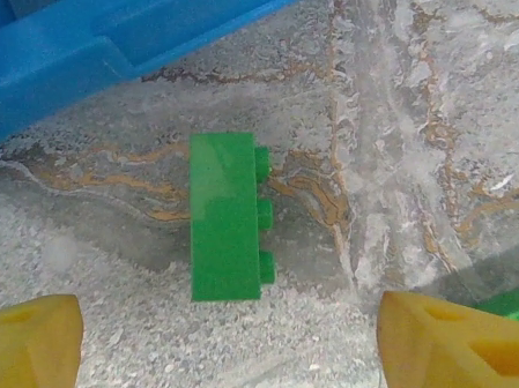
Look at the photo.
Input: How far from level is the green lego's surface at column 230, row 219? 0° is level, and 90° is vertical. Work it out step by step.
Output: Normal (right, down, forward): x=0.07, y=-0.09, z=-0.99
Up: x=0.09, y=-0.09, z=-0.99
Result: 1 degree
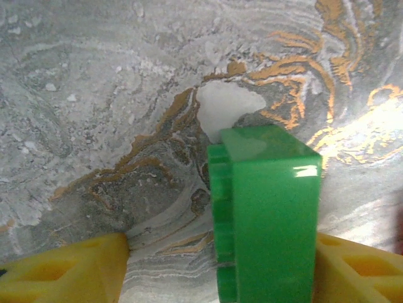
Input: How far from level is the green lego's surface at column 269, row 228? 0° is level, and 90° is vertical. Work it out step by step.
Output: Normal (right, down, forward): x=0.01, y=0.33, z=-0.94
Up: x=0.01, y=0.31, z=-0.95
Result: 1 degree
